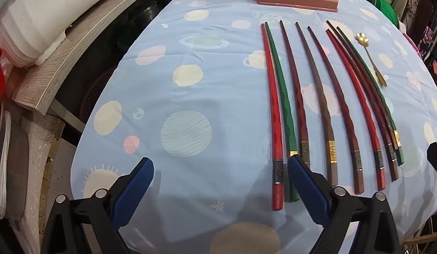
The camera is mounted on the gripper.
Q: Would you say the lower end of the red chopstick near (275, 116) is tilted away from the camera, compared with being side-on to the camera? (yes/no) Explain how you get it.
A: Ends: lower (277, 210); upper (262, 23)
Axis, upper to lower (right, down, forward): [-0.10, 0.90, -0.43]
Result: No
